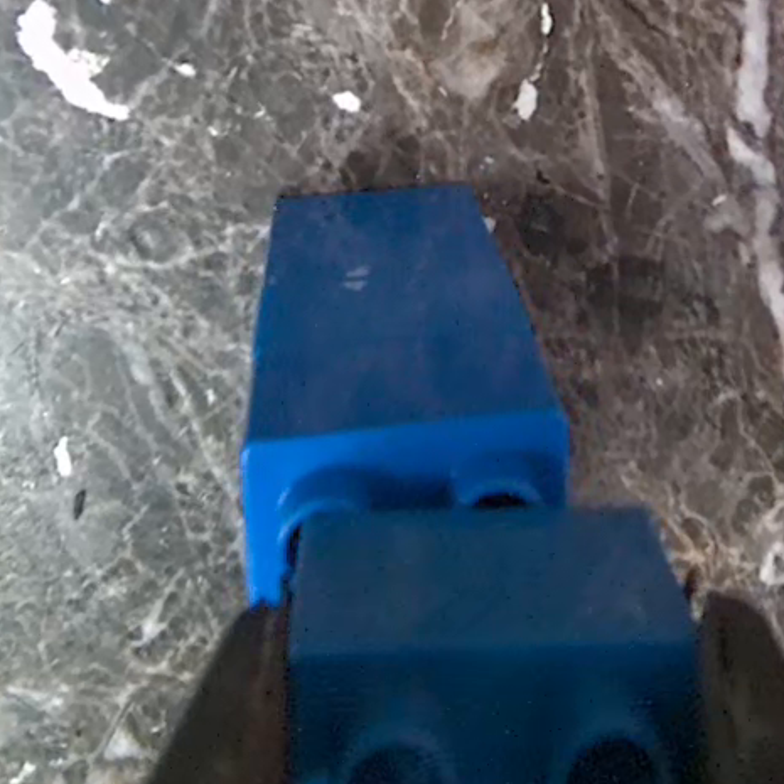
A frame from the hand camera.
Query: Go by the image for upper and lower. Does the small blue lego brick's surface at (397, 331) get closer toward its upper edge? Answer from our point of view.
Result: no
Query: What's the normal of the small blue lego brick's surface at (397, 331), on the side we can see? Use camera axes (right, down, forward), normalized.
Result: x=-0.04, y=-0.90, z=-0.44
